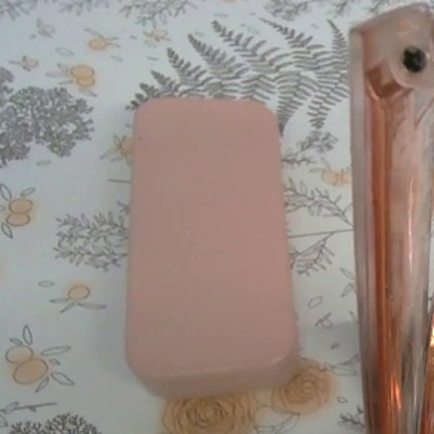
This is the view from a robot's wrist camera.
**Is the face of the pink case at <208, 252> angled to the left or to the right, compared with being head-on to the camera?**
left

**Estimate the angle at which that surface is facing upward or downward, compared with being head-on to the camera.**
up by 34°

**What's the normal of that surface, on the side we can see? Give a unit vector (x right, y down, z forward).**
(-0.12, -0.59, -0.80)

